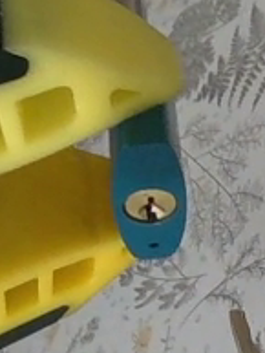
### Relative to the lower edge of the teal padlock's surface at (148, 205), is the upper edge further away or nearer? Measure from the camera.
Nearer

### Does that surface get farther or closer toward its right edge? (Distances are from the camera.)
Farther

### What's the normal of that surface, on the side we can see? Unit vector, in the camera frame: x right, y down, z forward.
[0.08, 0.73, -0.67]

